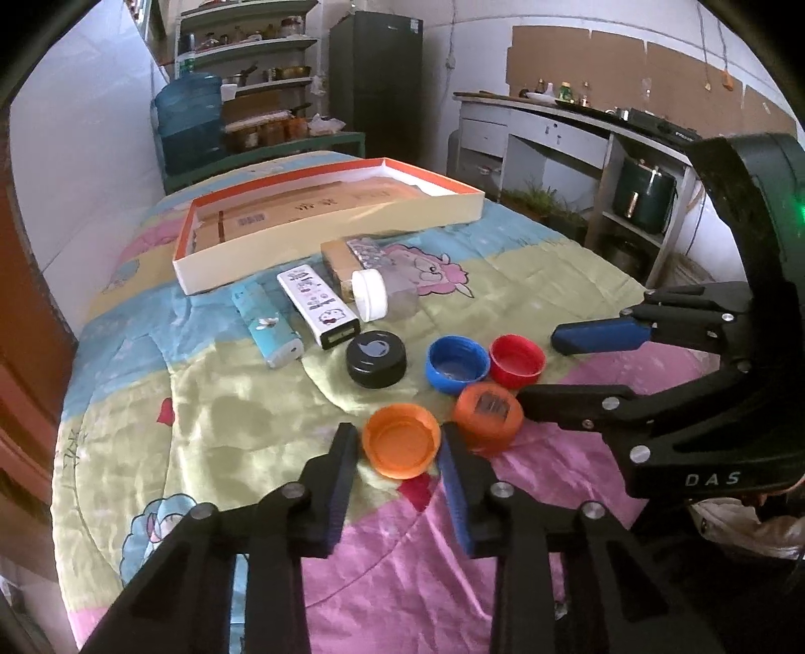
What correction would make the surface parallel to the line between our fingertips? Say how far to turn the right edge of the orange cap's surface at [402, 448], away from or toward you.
0 deg
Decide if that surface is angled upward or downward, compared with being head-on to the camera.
Up
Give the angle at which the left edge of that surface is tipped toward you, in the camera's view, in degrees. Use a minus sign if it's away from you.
2
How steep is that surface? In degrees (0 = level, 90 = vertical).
2 deg
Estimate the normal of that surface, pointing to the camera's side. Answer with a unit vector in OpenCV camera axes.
x=0.03, y=-0.74, z=-0.67
